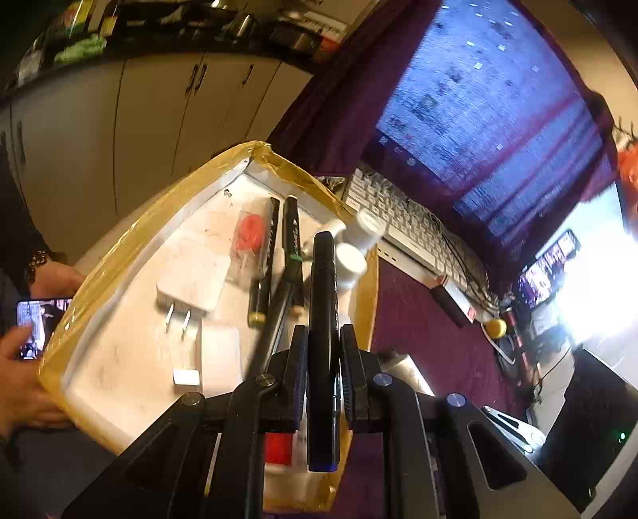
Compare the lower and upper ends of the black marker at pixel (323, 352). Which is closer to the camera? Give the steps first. Ends: lower (322, 471); upper (323, 231)
Axis, upper to lower (right, down, forward): x=-0.01, y=0.72, z=-0.69
Result: the lower end
